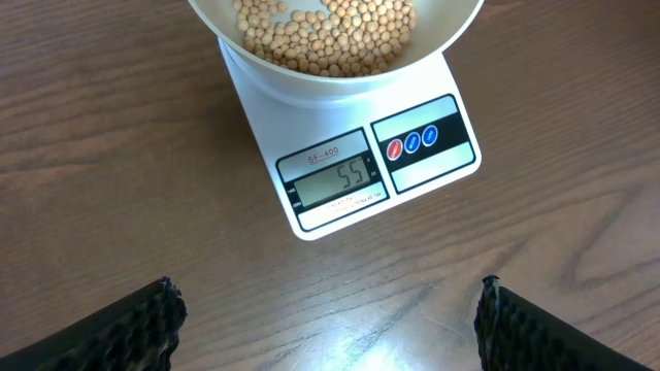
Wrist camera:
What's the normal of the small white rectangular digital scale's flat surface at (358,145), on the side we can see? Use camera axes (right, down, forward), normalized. [0.10, 0.00, -0.99]
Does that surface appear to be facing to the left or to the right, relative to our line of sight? Right
